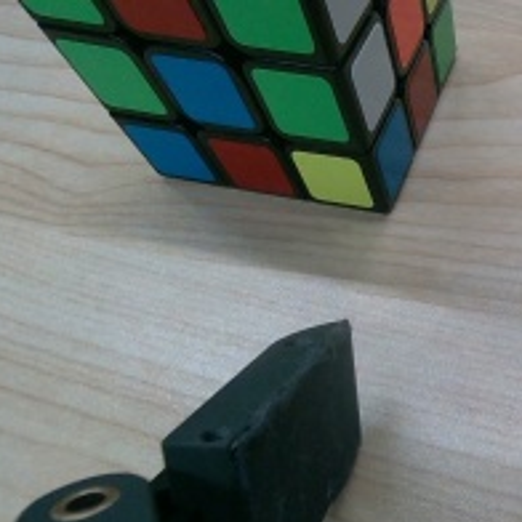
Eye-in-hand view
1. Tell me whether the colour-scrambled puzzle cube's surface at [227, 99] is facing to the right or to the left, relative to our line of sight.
left
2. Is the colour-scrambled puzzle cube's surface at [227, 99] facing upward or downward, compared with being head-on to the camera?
down
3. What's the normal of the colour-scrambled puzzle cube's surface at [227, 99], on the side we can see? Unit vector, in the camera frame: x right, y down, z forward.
[-0.40, 0.82, -0.41]
